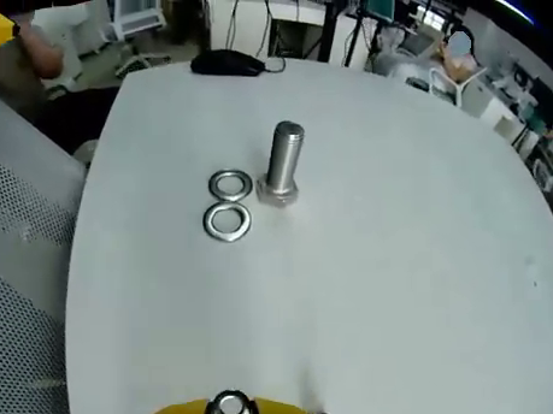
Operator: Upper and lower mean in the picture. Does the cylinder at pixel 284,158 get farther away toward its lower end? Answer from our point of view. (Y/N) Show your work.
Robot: Ends: lower 277,194; upper 290,121
Axis, upper to lower (right, down, forward): x=-0.13, y=0.63, z=0.76
Result: Y
